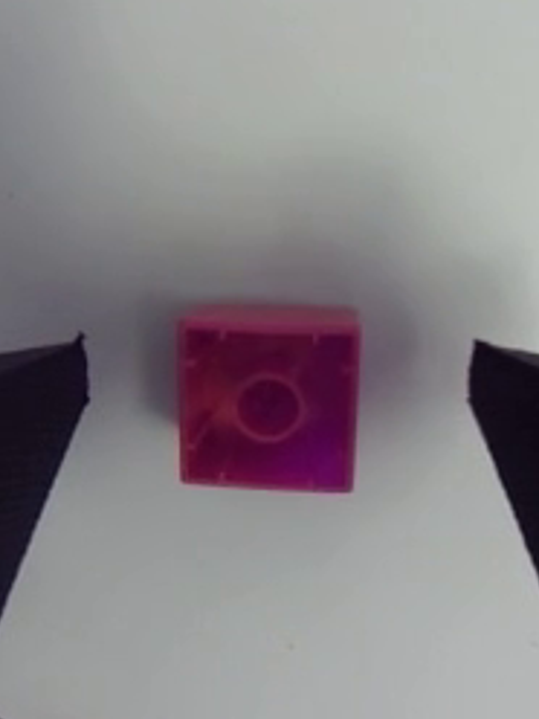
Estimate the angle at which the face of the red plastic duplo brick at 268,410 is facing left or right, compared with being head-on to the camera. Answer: 9 degrees left
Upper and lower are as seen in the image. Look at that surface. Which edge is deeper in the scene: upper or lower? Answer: The lower edge
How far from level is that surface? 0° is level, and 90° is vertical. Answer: 2 degrees
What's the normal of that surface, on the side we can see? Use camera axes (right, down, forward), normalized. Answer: (-0.14, 0.23, -0.96)
